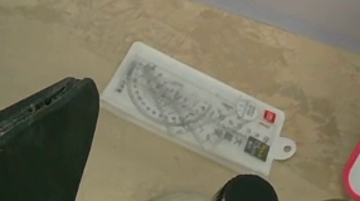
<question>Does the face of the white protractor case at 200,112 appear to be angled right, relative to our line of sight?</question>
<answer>yes</answer>
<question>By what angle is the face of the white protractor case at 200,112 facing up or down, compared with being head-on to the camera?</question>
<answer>24 degrees up</answer>
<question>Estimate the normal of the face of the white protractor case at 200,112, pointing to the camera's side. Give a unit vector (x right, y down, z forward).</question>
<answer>[0.21, -0.42, -0.88]</answer>
